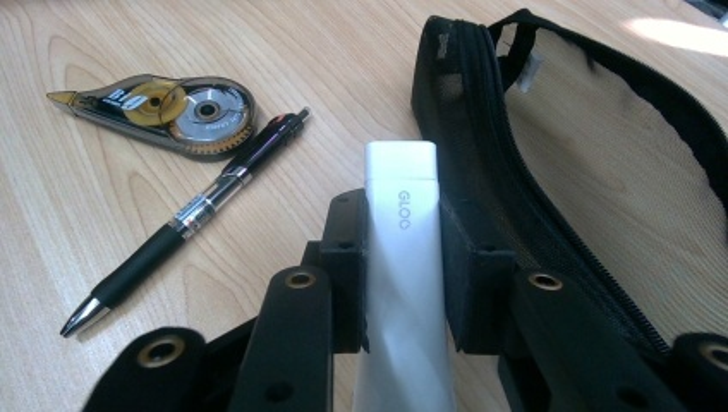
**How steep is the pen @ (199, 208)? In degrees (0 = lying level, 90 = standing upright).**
0°

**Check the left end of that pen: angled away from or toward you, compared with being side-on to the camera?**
toward

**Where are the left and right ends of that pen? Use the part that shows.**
(65, 336) and (306, 107)

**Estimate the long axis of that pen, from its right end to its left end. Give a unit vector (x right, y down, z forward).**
(-0.53, 0.70, -0.48)

